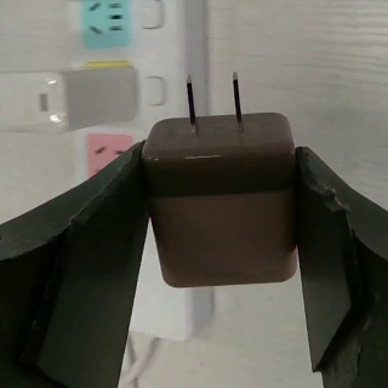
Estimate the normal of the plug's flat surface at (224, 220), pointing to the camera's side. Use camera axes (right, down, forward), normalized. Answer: x=-0.10, y=0.55, z=-0.83
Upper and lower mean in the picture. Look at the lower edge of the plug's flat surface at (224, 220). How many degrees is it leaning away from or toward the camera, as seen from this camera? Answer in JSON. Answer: {"direction": "away", "degrees": 36}
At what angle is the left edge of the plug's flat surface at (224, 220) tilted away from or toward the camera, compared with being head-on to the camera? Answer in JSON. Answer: {"direction": "away", "degrees": 3}
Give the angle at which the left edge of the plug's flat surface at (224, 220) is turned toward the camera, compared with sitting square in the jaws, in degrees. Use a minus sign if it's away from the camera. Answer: -1
